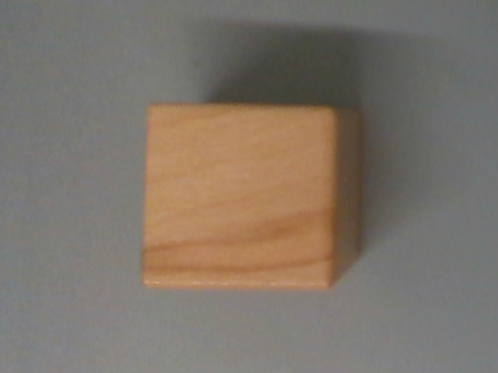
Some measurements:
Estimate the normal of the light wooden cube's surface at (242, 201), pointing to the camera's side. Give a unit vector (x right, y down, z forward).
(-0.24, 0.05, -0.97)
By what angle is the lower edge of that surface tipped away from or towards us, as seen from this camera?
away from us by 4 deg
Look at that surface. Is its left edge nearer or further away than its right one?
further away
